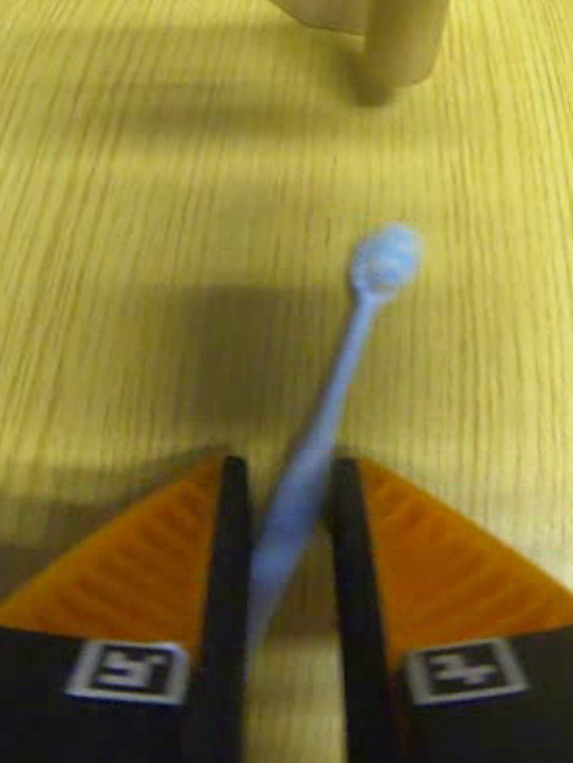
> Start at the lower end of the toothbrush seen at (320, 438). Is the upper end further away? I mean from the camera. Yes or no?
Yes.
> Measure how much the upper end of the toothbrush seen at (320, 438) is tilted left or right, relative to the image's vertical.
20 deg right.
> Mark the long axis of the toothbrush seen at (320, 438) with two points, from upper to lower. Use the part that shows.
(392, 222) and (237, 648)
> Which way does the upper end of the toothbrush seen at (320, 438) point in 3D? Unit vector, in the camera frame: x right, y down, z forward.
[0.30, -0.91, 0.29]
